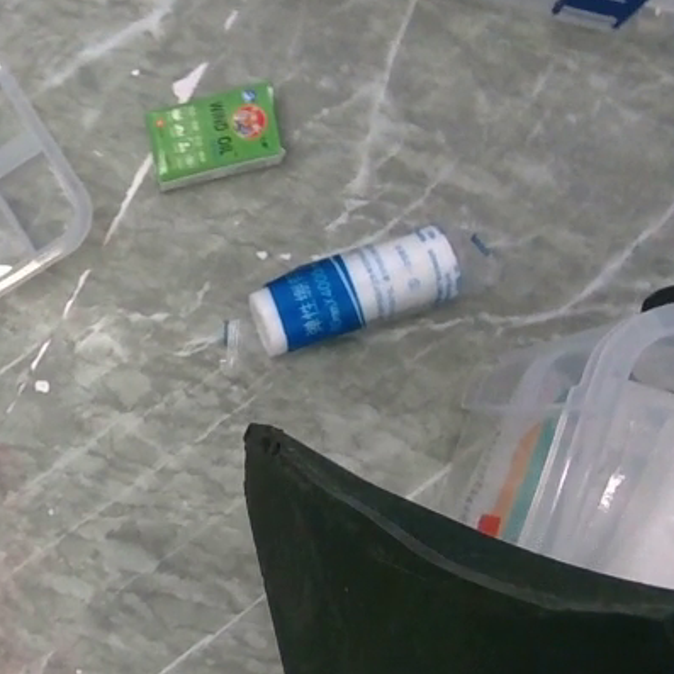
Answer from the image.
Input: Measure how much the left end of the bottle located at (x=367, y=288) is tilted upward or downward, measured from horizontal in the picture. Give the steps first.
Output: Ends: left (x=255, y=326); right (x=491, y=245)
Result: down by 19 degrees
